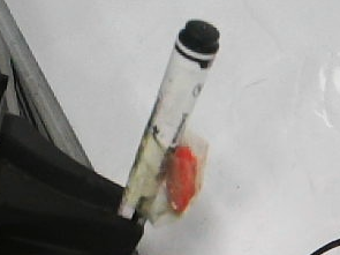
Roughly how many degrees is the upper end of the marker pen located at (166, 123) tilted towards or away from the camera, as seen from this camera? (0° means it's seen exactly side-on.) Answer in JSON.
{"direction": "towards", "degrees": 32}
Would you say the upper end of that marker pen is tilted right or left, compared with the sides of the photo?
right
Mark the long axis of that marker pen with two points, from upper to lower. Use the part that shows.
(205, 22) and (128, 218)
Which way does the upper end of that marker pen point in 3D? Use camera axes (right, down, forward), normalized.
(0.33, -0.79, -0.51)
